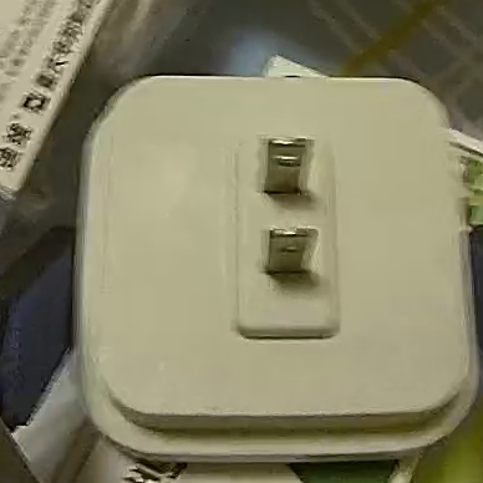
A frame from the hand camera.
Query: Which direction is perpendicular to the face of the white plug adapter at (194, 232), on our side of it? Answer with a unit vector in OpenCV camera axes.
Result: (0.04, -0.34, -0.94)
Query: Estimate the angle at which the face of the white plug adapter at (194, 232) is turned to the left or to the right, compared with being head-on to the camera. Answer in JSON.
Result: {"direction": "none", "degrees": 0}
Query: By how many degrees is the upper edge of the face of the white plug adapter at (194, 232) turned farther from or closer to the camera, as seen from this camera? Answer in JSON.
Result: {"direction": "farther", "degrees": 20}
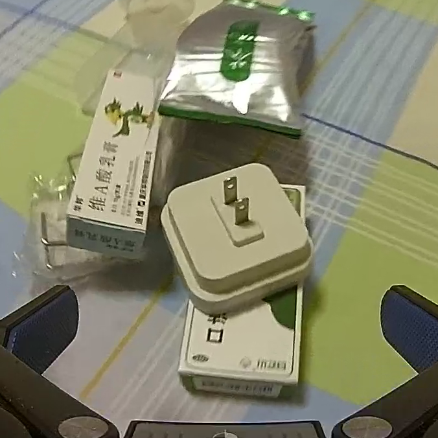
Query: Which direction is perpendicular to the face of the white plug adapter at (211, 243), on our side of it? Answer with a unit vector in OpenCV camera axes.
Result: (-0.06, -0.53, -0.85)
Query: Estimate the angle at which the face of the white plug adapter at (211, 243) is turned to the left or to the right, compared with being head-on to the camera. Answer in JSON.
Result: {"direction": "left", "degrees": 5}
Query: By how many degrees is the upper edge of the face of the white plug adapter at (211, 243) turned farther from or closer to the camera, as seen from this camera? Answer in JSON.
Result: {"direction": "farther", "degrees": 29}
